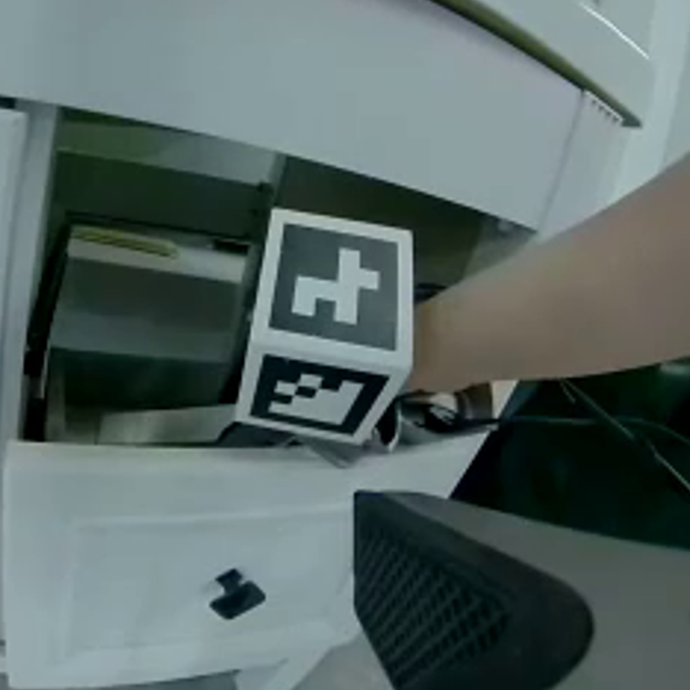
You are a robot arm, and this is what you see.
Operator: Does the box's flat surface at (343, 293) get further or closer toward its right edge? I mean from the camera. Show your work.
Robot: Normal (right, down, forward): [0.25, -0.31, -0.92]
Result: Further.
